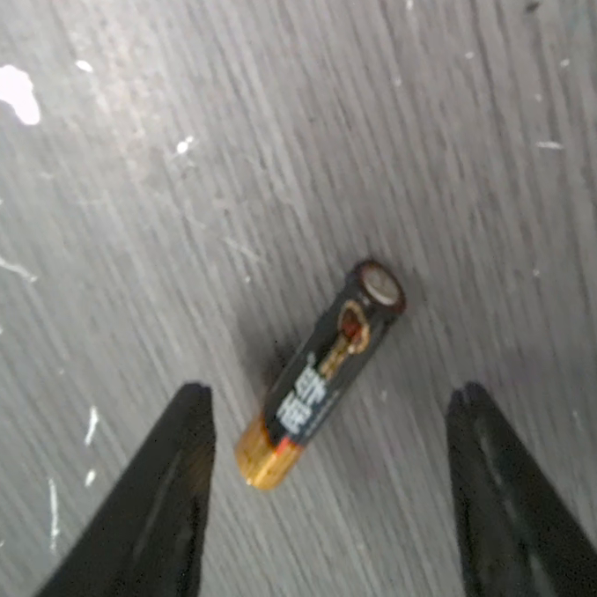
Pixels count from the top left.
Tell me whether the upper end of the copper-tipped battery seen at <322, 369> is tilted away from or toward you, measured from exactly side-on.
Toward

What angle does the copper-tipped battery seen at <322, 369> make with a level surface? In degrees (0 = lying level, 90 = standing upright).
3 degrees

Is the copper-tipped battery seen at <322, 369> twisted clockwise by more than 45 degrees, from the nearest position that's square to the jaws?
No

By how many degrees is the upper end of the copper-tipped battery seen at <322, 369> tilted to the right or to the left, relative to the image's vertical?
35 degrees right

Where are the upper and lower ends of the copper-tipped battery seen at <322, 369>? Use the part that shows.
<390, 272> and <245, 480>

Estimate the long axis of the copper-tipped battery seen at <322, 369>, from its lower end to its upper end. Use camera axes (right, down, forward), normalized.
[0.48, -0.67, -0.56]

